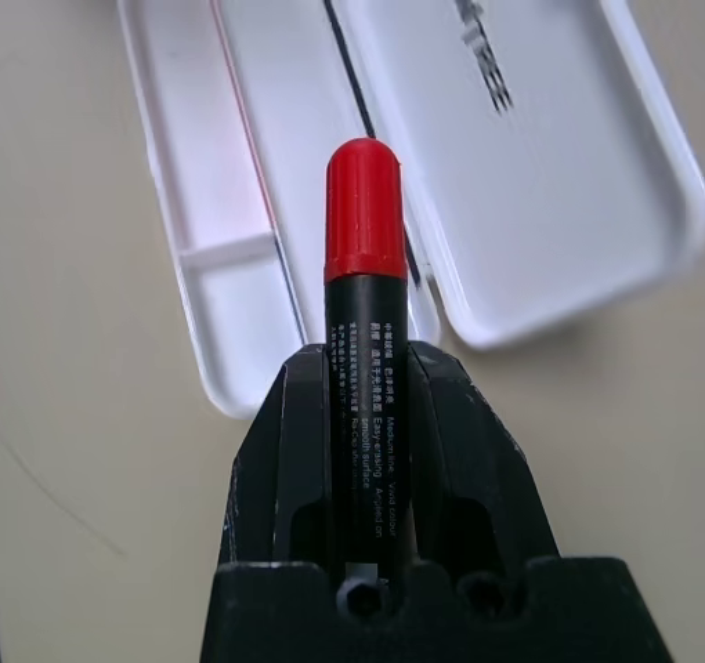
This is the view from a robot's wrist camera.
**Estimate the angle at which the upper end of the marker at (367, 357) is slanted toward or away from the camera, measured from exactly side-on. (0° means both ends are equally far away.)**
away from the camera by 11 degrees

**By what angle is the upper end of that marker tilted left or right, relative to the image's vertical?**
left by 2 degrees

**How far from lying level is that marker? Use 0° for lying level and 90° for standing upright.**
0 degrees

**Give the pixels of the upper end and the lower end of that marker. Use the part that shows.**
(360, 138) and (373, 583)

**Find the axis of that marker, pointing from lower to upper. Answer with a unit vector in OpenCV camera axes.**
x=-0.02, y=-0.98, z=0.22

